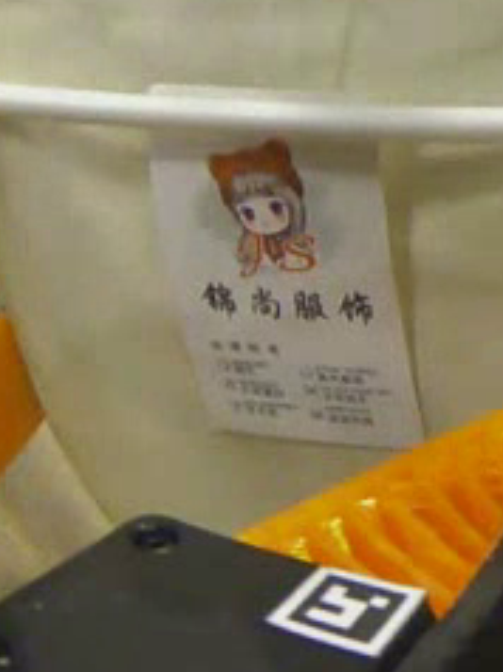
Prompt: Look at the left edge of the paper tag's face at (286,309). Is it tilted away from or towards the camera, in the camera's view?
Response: away from the camera

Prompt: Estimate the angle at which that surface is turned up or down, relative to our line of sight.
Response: 23 deg down

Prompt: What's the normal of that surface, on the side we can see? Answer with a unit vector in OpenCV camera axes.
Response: (-0.31, 0.40, -0.86)

